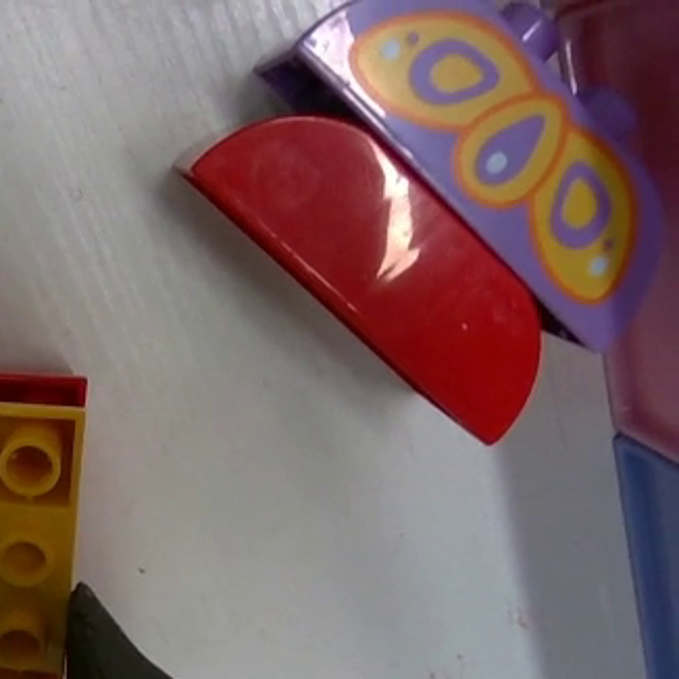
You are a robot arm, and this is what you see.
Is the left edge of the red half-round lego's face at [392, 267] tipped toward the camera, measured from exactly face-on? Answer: Yes.
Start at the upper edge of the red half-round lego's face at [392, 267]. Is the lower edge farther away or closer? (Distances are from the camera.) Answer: Farther away.
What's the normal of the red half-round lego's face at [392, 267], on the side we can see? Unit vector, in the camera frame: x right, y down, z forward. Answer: (0.24, 0.22, -0.95)
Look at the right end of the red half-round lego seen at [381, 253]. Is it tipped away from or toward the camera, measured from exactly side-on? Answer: Away.
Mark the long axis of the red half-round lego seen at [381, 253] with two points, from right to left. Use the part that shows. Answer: [543, 403] and [226, 111]
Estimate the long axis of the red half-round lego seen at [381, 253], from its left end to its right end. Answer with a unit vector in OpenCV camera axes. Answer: (0.69, 0.65, 0.33)
